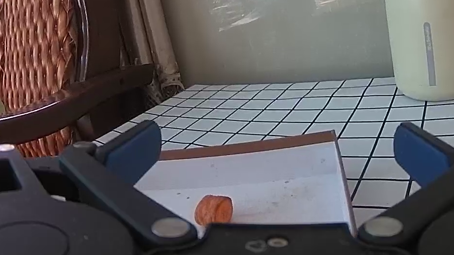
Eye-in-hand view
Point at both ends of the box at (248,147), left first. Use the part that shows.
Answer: (159,155) and (336,135)
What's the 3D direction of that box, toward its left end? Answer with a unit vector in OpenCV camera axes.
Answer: x=-0.95, y=0.13, z=0.30
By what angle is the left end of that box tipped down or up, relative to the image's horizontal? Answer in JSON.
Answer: {"direction": "down", "degrees": 7}
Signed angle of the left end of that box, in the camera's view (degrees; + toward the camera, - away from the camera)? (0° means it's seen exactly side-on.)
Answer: -16
